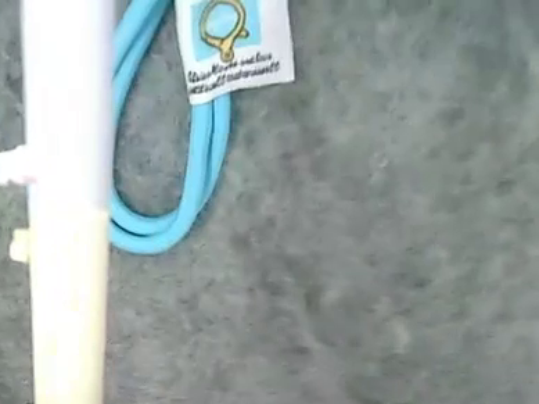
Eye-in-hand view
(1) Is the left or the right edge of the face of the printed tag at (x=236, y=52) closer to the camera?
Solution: the left edge
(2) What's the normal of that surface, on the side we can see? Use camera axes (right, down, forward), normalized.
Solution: (0.28, 0.26, -0.92)
